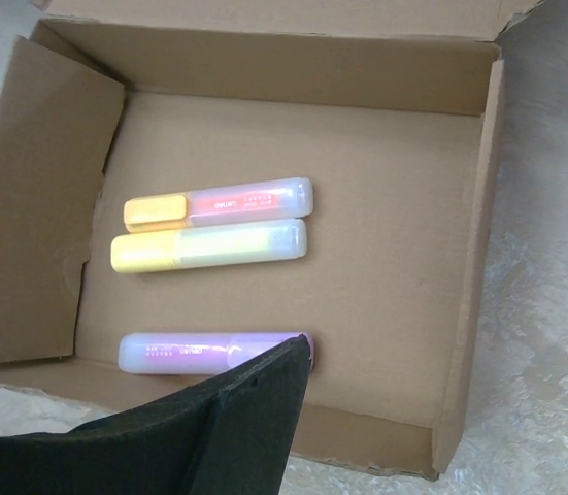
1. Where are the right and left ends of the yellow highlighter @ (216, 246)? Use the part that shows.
(306, 235) and (110, 259)
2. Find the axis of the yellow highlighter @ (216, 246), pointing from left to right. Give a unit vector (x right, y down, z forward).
[0.90, -0.11, -0.41]
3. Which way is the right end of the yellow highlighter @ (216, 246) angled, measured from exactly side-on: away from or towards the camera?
towards the camera
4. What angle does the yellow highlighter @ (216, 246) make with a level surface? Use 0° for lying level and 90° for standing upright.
2 degrees
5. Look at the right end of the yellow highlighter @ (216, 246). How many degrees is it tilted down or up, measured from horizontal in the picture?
7 degrees up
